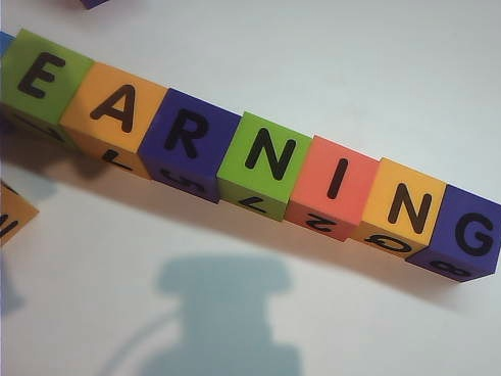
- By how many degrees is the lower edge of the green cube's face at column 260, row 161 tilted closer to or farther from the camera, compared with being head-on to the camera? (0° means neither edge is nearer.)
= closer by 21°
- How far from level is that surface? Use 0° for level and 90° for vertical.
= 1°
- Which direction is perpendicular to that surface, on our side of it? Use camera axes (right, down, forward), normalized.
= [0.02, -0.31, -0.95]
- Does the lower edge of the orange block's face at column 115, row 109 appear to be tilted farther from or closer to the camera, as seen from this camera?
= closer
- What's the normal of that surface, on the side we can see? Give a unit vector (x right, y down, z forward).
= [0.03, -0.31, -0.95]
